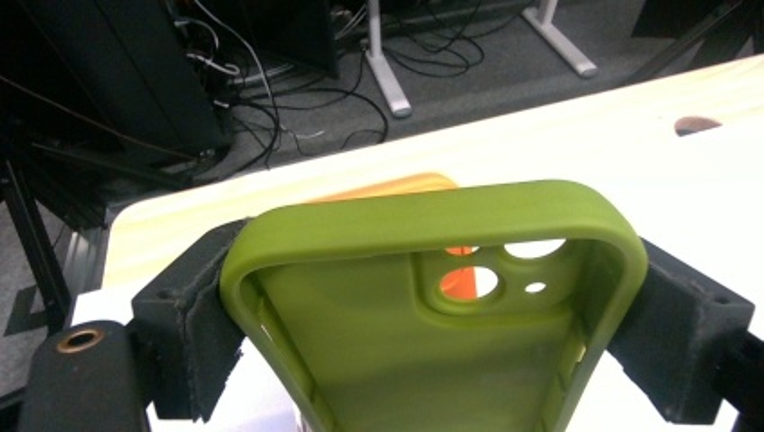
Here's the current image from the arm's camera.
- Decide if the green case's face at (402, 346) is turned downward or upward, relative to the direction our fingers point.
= Down
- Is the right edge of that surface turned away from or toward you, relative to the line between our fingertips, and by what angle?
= 0 degrees
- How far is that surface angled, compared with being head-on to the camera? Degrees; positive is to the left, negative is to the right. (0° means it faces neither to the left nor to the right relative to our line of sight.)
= -3
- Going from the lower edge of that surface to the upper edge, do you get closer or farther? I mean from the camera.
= Closer
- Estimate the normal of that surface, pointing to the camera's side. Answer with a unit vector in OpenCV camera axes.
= (0.00, 0.59, -0.81)
